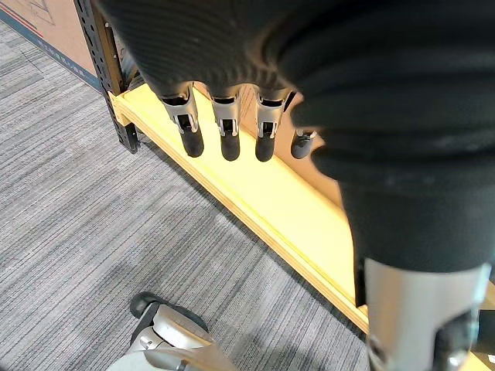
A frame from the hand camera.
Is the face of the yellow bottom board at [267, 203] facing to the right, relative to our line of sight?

Yes

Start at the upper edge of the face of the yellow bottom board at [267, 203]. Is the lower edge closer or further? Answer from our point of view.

Closer

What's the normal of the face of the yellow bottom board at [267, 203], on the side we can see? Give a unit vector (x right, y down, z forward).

x=0.24, y=-0.37, z=-0.90

